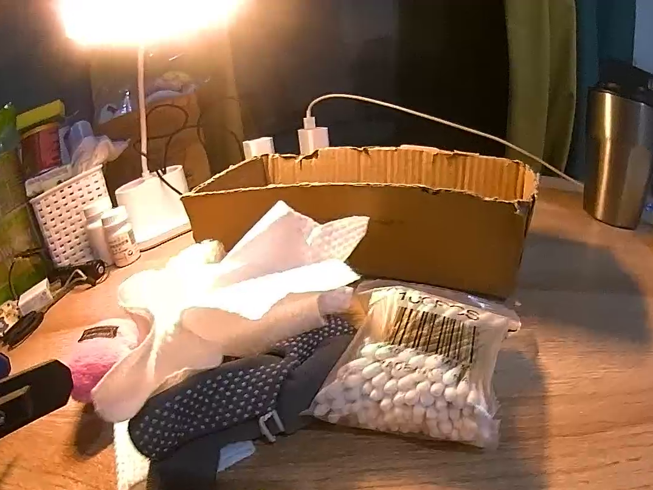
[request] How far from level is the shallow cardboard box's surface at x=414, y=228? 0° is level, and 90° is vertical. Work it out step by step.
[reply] Normal (right, down, forward): x=-0.43, y=0.53, z=-0.73
Up: x=-0.13, y=-0.90, z=-0.41
Result: 83 degrees
